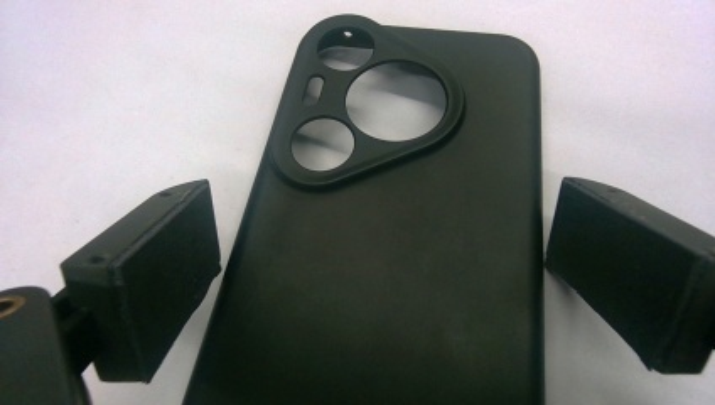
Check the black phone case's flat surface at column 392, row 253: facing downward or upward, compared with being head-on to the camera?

up

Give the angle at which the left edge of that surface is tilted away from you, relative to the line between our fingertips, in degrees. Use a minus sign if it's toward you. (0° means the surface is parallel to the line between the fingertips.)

5

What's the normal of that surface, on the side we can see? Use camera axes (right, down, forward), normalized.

[-0.08, -0.40, -0.91]

